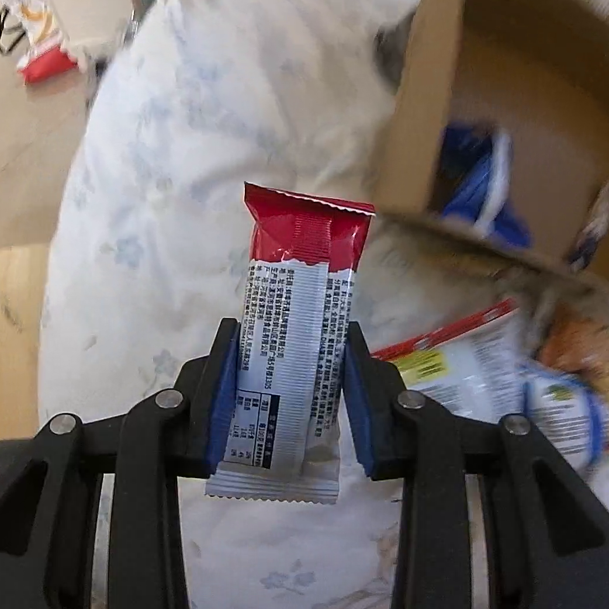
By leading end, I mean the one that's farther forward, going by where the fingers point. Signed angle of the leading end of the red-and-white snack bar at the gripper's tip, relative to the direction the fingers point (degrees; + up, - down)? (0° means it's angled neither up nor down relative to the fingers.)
61
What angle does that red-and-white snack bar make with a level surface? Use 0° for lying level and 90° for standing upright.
8 degrees
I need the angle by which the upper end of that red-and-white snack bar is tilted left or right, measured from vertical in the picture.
6 degrees right
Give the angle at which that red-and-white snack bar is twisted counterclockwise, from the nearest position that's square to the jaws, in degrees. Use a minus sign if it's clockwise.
-7
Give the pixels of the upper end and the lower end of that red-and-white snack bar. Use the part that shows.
(x=306, y=189) and (x=272, y=505)
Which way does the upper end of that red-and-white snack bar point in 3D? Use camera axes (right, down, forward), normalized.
x=0.10, y=-0.99, z=0.06
